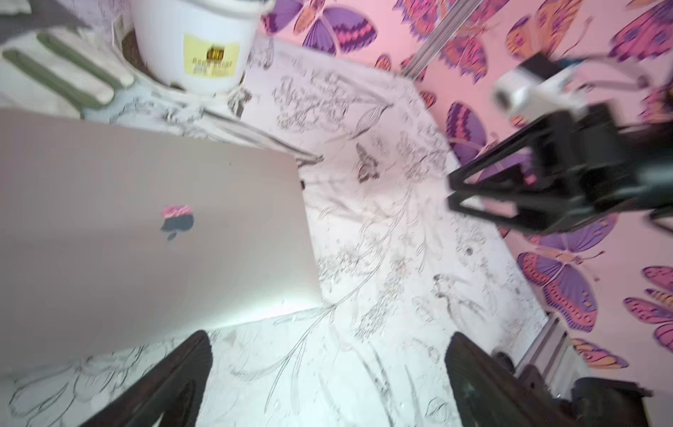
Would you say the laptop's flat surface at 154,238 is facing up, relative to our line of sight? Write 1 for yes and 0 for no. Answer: 1
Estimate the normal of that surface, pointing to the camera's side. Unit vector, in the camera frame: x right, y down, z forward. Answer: x=0.51, y=-0.44, z=-0.74
